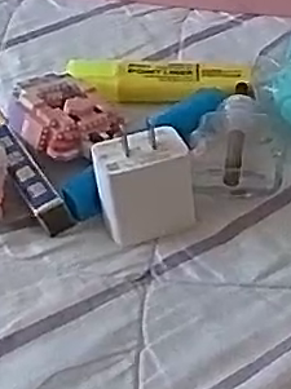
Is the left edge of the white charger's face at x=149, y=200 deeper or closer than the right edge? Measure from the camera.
Closer
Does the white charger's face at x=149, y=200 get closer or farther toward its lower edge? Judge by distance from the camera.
Farther
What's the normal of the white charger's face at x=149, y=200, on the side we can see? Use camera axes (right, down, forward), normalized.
(0.34, 0.63, -0.70)
